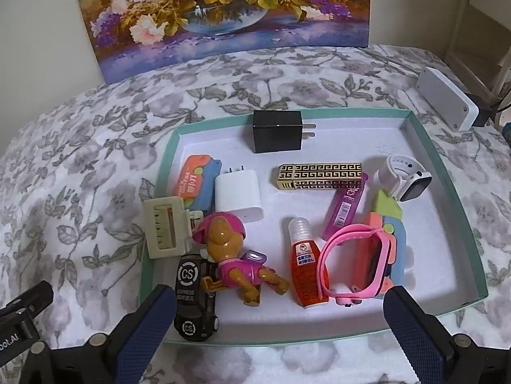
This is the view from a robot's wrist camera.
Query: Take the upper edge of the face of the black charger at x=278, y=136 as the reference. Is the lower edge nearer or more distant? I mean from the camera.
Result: More distant.
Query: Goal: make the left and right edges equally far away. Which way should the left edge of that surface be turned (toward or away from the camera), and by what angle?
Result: Turn it away from the camera by 4 degrees.
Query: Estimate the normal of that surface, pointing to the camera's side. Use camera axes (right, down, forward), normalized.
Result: x=0.00, y=0.81, z=-0.59
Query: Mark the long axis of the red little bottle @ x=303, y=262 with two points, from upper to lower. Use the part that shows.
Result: x=299, y=217 and x=306, y=307
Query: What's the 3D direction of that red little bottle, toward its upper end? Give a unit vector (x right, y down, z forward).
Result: x=0.01, y=-0.82, z=0.57
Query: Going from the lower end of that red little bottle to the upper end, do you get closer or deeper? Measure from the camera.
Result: Deeper.
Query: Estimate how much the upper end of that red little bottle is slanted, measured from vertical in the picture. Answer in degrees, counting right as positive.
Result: -4
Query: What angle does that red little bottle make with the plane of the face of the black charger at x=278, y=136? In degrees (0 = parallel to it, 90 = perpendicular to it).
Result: 88 degrees.
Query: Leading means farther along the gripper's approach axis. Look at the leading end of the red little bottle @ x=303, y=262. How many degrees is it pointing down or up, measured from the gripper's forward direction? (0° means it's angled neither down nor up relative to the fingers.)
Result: Up by 45 degrees.
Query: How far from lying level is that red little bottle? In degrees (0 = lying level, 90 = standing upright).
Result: 1 degree.
